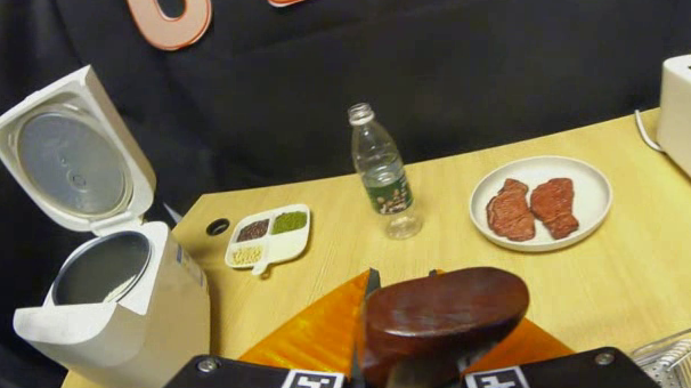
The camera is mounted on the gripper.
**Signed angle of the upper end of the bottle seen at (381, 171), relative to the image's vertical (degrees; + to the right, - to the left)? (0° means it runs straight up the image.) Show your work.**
Ends: upper (354, 104); lower (408, 237)
Result: -22

